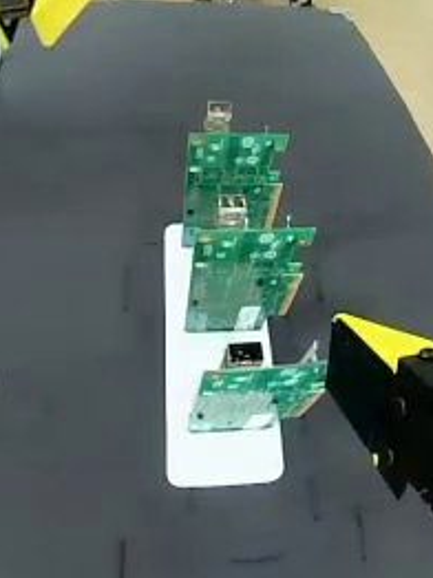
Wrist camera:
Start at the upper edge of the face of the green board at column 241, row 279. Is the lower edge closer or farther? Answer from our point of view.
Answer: farther
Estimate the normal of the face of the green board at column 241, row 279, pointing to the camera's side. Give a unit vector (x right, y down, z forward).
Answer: [0.04, 0.86, -0.51]
